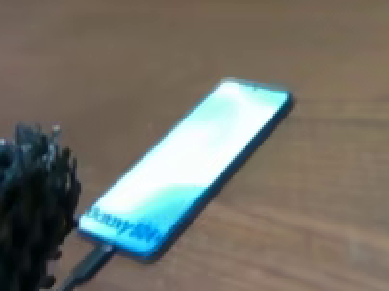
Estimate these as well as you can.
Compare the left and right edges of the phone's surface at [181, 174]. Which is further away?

Left

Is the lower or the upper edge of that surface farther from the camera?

Upper

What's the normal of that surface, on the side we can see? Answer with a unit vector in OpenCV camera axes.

[-0.33, -0.74, -0.58]

